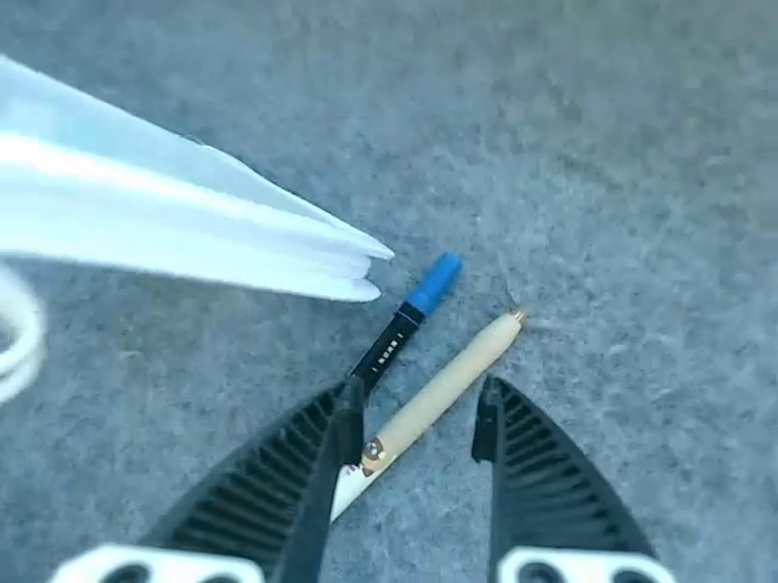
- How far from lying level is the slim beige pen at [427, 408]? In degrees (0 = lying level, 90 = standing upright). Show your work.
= Ends: upper [523, 310]; lower [324, 512]
Axis, lower to upper (right, down, forward): [0.72, -0.69, 0.10]
Up: [-0.24, -0.35, -0.91]
Result: 1°
